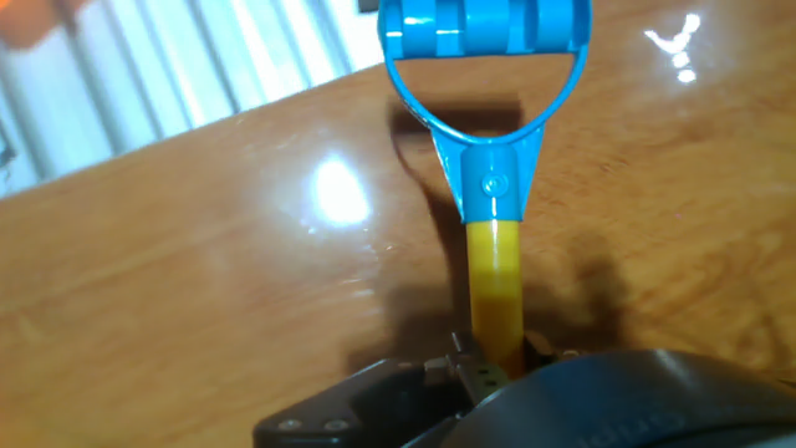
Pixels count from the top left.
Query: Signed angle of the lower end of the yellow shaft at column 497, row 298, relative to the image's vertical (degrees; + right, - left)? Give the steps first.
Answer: Ends: lower column 503, row 378; upper column 492, row 221
Result: 4
